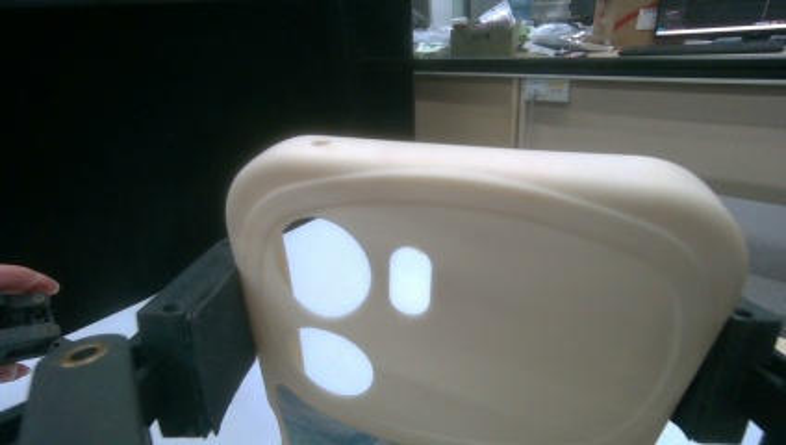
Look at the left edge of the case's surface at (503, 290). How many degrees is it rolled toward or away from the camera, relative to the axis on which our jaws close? away by 14°
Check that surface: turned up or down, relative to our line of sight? down
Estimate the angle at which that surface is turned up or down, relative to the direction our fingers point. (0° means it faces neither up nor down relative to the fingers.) down by 2°
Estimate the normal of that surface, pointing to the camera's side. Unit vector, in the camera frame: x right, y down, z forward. x=-0.23, y=0.33, z=-0.91
